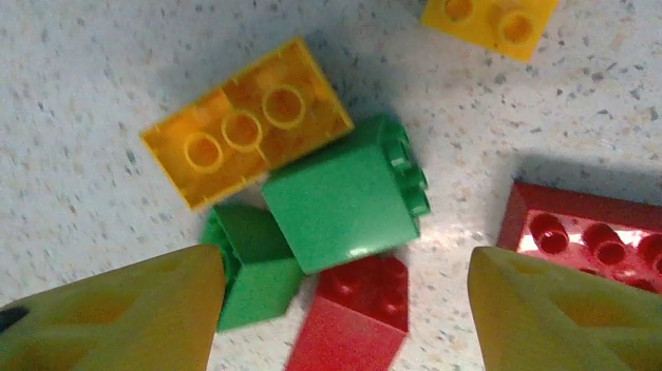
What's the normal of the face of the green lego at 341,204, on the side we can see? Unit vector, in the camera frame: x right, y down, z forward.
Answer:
(-0.19, 0.42, -0.89)
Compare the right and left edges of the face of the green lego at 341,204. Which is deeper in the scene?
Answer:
Left.
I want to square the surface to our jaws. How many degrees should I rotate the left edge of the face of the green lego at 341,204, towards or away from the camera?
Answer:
Turn it towards the camera by 9 deg.
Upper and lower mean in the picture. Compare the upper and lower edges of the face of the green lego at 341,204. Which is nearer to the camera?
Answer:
Upper.
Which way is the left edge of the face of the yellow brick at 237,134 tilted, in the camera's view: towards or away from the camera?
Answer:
Away.
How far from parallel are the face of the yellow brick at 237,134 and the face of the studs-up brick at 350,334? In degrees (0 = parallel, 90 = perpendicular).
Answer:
3 deg.
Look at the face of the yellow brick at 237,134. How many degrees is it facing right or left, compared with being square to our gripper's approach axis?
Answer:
Left by 6 deg.
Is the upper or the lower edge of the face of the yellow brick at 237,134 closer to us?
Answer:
Upper.
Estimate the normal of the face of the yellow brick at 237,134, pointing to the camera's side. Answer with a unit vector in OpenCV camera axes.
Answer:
(-0.15, 0.47, -0.87)
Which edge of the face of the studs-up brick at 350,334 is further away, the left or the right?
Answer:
Left.
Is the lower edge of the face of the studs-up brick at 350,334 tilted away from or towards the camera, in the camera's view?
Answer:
Away.
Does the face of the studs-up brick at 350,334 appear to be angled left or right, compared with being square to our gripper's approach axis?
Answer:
Left.
